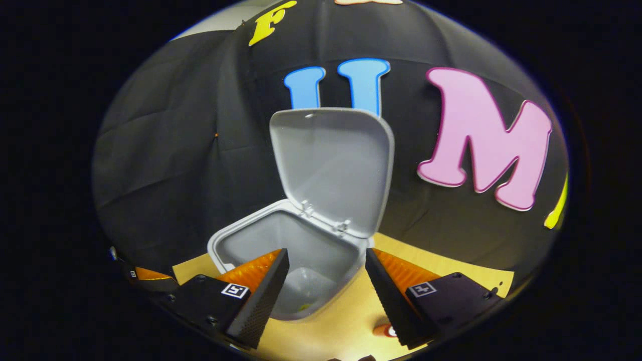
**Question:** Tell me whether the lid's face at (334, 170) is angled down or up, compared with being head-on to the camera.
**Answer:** Down

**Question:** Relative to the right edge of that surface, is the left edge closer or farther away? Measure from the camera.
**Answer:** Farther away

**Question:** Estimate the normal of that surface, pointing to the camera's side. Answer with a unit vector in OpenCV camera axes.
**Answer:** (-0.67, 0.40, -0.62)

